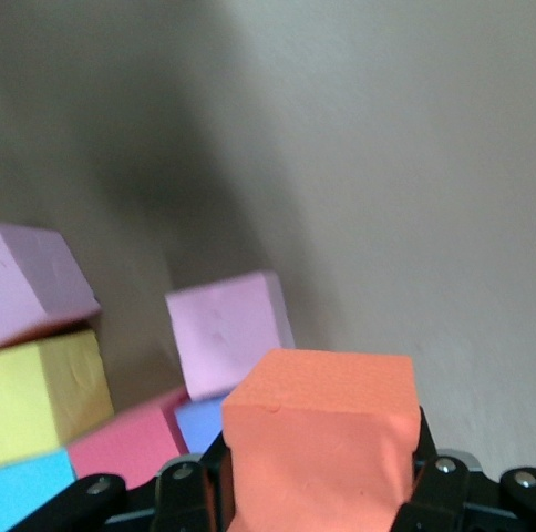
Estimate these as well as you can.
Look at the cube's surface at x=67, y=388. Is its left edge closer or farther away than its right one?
Closer
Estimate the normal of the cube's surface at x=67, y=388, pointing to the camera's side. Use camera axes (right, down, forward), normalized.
x=0.95, y=-0.26, z=-0.19
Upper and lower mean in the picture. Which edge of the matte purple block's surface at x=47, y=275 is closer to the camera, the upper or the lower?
Lower
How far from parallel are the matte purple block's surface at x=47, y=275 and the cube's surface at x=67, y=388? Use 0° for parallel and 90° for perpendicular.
15°
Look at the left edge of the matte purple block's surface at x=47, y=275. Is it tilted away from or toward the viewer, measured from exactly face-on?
Toward
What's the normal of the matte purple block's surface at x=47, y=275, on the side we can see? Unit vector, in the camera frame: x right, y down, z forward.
x=0.85, y=-0.50, z=-0.16
